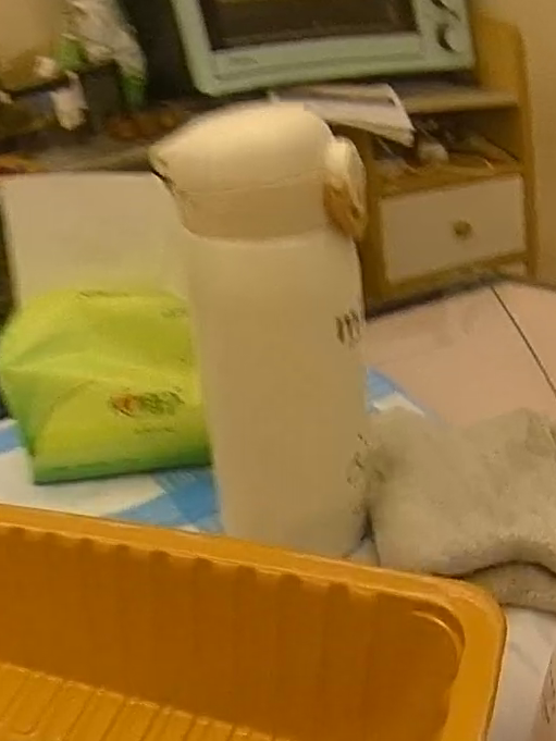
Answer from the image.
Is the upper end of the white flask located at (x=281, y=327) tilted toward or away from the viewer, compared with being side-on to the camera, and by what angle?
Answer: 27 degrees toward the viewer
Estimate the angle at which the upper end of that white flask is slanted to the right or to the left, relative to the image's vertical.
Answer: 4 degrees to the left
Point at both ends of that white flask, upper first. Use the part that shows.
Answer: (x=257, y=101) and (x=286, y=555)
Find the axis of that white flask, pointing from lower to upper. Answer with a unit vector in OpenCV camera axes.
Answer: (-0.02, -0.88, -0.47)
